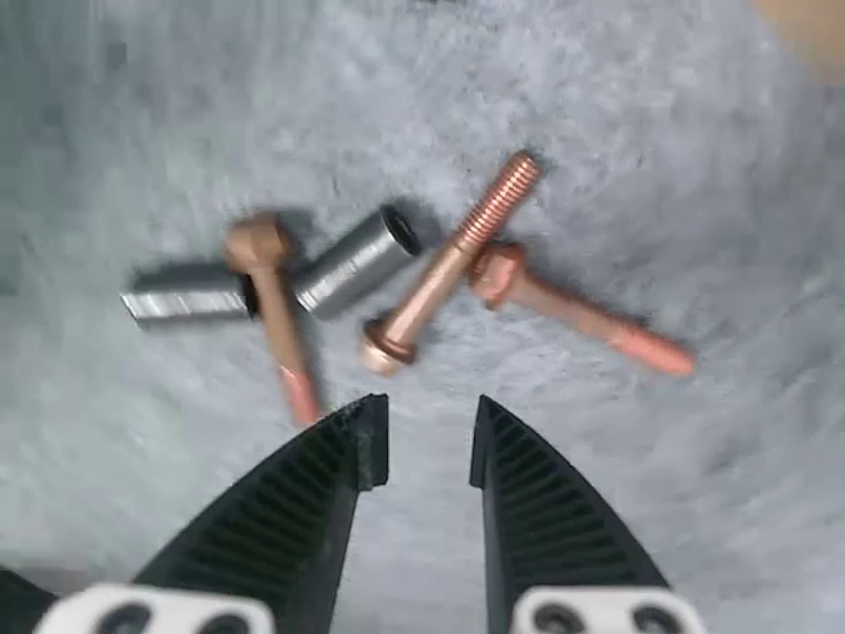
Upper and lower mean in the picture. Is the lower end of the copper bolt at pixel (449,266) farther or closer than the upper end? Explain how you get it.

Ends: lower (369,369); upper (533,158)
Axis, upper to lower (right, down, forward): x=-0.58, y=0.74, z=0.33
Result: Farther.

